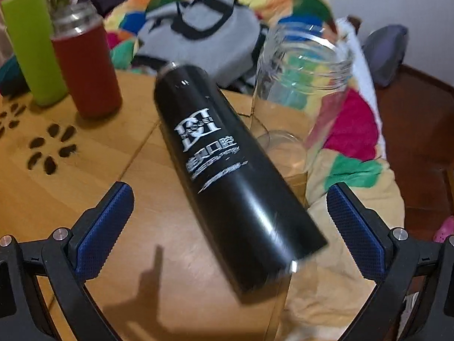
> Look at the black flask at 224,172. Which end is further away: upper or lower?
the upper end
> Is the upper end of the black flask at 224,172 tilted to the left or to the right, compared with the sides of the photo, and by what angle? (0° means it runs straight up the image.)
28° to the left
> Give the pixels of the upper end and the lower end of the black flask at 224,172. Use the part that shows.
169,64 and 284,277
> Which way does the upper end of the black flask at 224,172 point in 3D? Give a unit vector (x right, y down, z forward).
x=-0.44, y=-0.81, z=0.39
